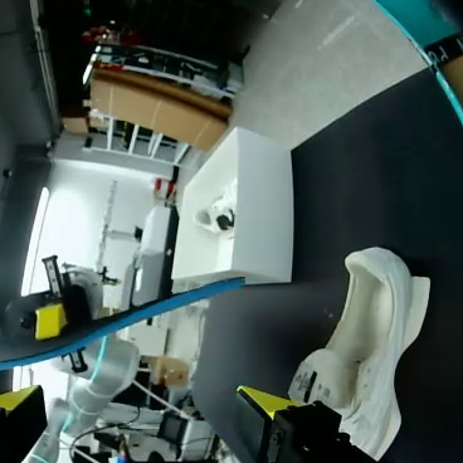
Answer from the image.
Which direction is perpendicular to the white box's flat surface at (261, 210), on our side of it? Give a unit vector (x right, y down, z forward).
(0.51, -0.21, -0.83)
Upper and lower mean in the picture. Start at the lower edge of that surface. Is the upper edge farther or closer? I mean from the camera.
farther
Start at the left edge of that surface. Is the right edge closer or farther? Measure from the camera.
farther
